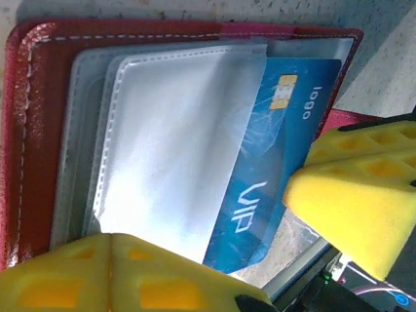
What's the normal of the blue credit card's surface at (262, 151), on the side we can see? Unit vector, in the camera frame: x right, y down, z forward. x=0.77, y=0.39, z=-0.51
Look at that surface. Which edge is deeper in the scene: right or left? the right edge
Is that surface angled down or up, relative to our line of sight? down
